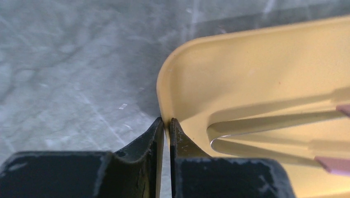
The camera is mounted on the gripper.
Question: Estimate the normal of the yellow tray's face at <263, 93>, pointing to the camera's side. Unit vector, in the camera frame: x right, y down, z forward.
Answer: [0.05, 0.44, -0.89]

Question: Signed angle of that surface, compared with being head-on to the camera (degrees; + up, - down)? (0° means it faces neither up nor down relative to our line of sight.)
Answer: -28

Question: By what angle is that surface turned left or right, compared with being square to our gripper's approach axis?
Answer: 4 deg right

